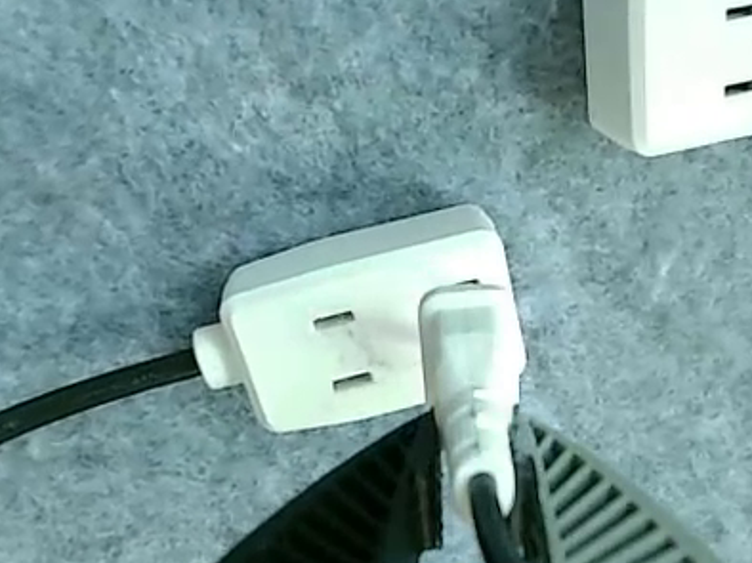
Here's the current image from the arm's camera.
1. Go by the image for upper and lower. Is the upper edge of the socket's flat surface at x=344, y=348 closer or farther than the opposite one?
closer
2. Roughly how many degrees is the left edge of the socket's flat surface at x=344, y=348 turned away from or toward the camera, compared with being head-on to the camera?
0°
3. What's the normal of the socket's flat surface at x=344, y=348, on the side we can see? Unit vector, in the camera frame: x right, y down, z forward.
x=0.03, y=0.35, z=-0.94
